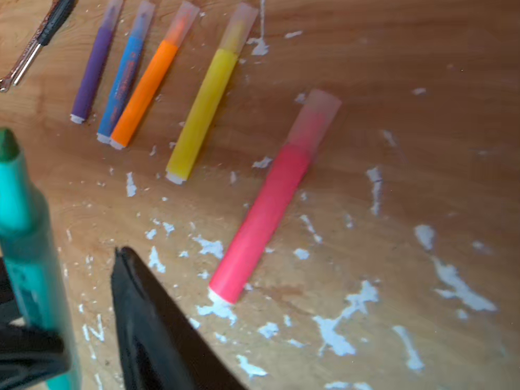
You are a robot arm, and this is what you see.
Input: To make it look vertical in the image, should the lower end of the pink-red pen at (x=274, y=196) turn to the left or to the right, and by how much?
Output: turn it right by 28°
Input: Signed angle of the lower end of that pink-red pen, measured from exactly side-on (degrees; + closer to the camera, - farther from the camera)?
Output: 0
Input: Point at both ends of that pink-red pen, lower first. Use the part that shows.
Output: (x=221, y=297) and (x=328, y=93)
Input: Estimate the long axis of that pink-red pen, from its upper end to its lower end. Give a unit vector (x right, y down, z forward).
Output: (-0.48, 0.88, 0.02)
